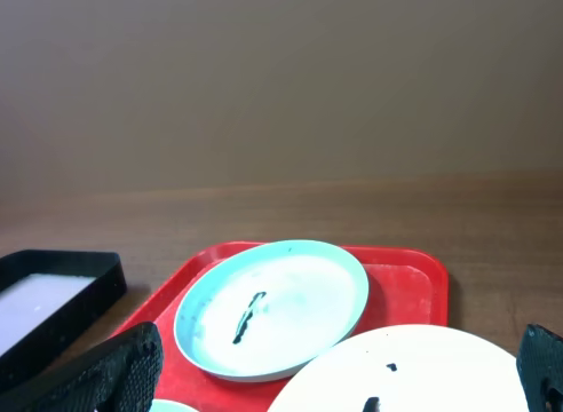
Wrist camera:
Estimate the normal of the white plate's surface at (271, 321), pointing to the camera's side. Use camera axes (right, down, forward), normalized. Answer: [-0.21, -0.87, -0.45]
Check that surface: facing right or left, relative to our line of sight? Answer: Left.
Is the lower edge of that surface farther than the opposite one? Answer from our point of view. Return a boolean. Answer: False
